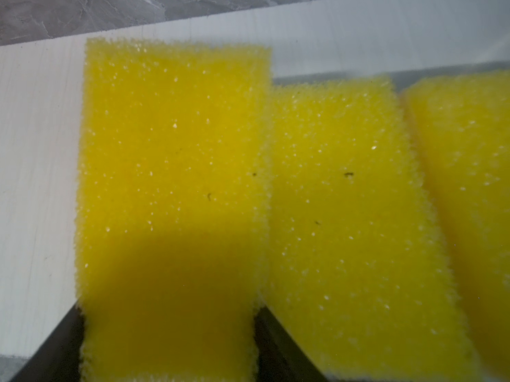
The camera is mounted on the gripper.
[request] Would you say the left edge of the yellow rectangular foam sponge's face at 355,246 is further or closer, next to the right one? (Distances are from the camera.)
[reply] closer
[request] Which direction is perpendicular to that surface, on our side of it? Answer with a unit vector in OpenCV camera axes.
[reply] [0.20, -0.19, -0.96]
